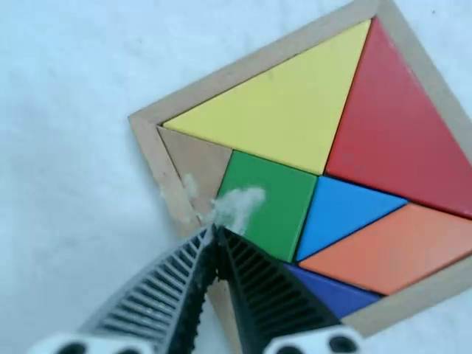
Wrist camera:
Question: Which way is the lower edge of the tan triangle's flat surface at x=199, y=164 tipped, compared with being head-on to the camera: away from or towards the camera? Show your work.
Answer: Normal (right, down, forward): [-0.12, -0.13, -0.98]
Result: towards the camera

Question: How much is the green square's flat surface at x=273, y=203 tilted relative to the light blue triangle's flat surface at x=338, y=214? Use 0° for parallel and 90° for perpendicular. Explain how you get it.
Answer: Normal (right, down, forward): [-0.16, -0.14, -0.98]
Other normal: [-0.11, -0.13, -0.98]
Result: 3 degrees

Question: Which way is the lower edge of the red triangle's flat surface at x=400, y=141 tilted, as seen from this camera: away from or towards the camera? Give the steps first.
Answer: Normal (right, down, forward): [-0.12, -0.18, -0.98]
Result: towards the camera

